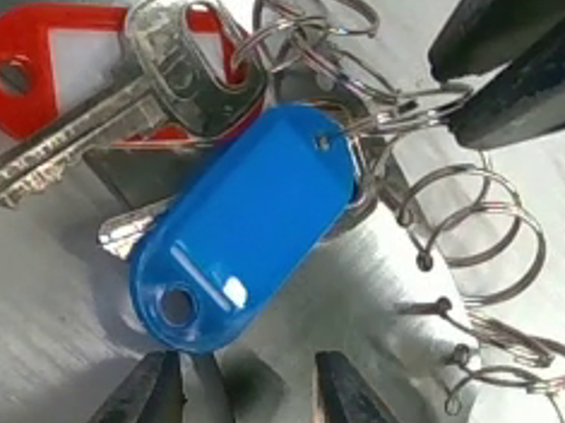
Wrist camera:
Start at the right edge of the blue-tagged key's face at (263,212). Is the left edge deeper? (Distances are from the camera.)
Nope

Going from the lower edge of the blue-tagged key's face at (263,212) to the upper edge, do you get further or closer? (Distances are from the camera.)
Further

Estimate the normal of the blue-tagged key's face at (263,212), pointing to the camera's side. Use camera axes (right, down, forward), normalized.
(0.46, -0.18, -0.87)

